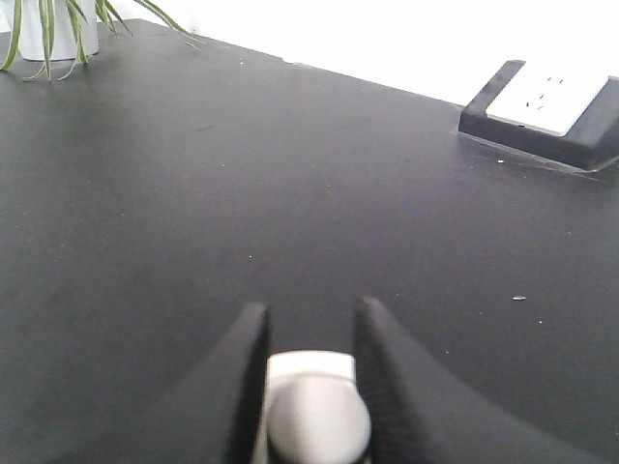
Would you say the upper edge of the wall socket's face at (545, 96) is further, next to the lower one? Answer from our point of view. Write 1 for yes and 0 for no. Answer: 1
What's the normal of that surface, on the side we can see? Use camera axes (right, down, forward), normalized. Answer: (-0.41, -0.54, -0.73)
